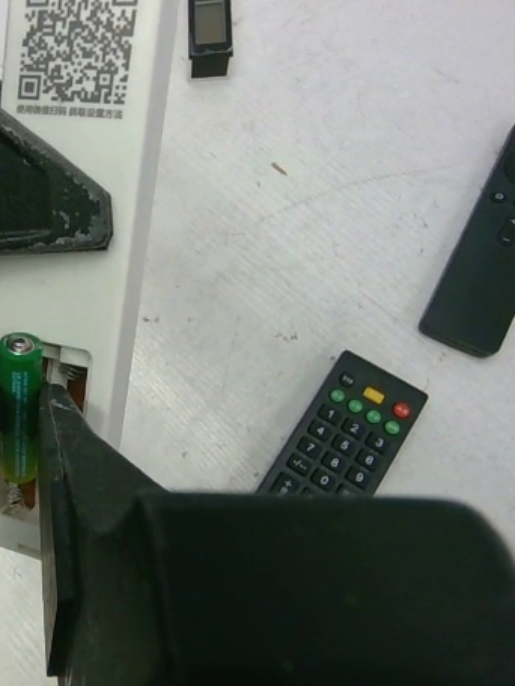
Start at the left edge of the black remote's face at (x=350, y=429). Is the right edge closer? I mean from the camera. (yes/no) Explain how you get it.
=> Normal (right, down, forward): (0.19, -0.38, -0.91)
Result: No
